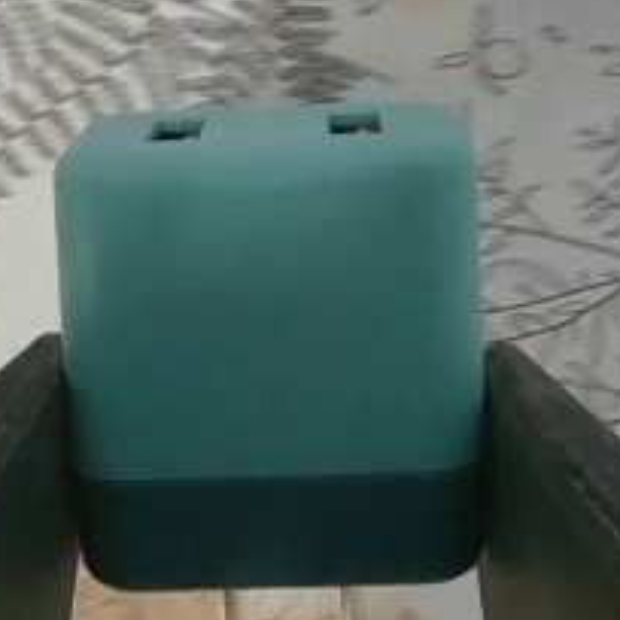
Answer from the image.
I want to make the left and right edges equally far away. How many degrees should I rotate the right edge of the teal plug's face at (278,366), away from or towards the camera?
Turn it 1 degree away from the camera
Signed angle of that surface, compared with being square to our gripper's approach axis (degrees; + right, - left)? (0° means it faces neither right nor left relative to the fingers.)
-1
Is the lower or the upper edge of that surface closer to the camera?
Upper
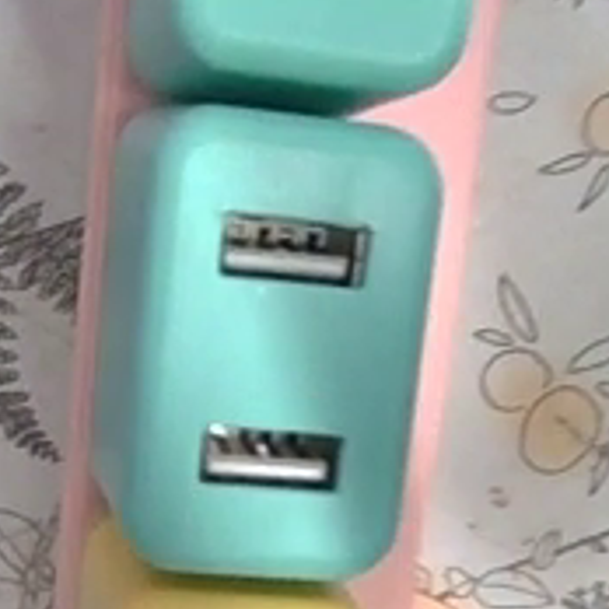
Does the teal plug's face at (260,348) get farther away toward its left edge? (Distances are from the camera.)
No
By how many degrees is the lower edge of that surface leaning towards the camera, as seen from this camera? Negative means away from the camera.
-7
